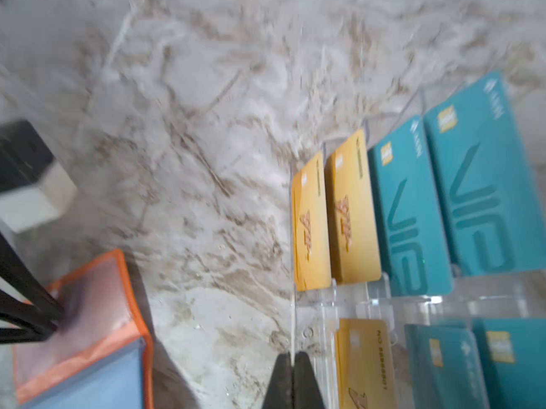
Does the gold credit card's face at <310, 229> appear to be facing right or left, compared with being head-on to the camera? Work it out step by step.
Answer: Normal (right, down, forward): (-0.94, -0.08, -0.32)
Result: Left
